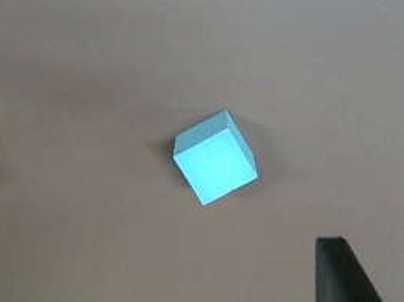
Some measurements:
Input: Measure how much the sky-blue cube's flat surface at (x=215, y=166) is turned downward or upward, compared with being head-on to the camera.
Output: 23 deg down
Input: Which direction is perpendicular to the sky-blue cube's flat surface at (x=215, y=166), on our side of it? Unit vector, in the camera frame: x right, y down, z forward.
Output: (-0.01, 0.36, -0.93)
